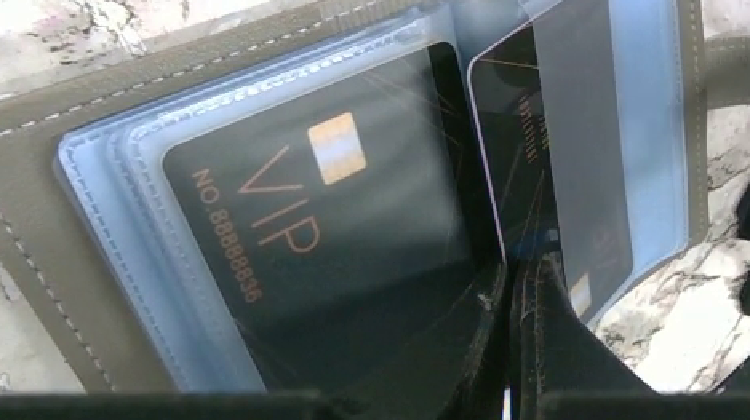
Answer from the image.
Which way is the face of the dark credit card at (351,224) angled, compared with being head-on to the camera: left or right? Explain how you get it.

Normal (right, down, forward): x=0.44, y=0.26, z=-0.86
Result: right

